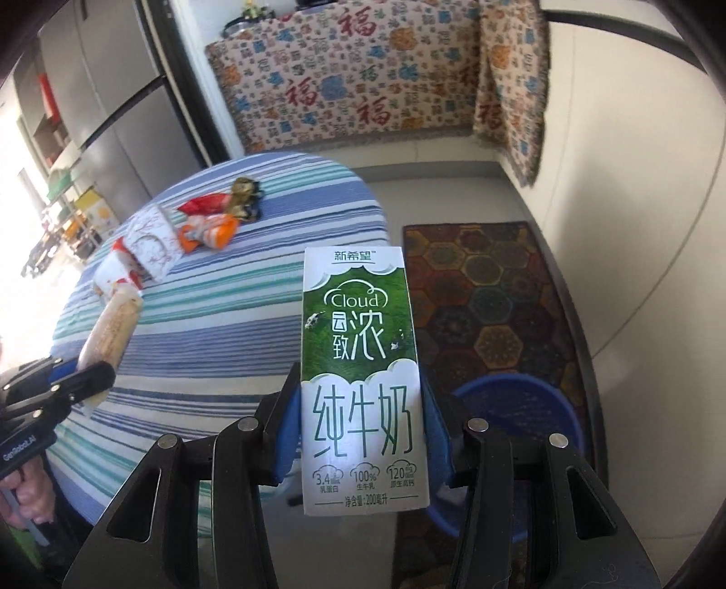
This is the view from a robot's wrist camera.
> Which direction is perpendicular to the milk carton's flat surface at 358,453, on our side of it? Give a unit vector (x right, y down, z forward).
[0.10, -0.47, -0.88]
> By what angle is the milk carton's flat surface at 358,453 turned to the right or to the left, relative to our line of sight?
To the right by 5 degrees
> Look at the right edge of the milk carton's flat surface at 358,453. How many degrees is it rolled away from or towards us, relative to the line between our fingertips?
Away from us by 5 degrees
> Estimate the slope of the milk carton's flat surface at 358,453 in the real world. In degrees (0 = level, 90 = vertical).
17 degrees
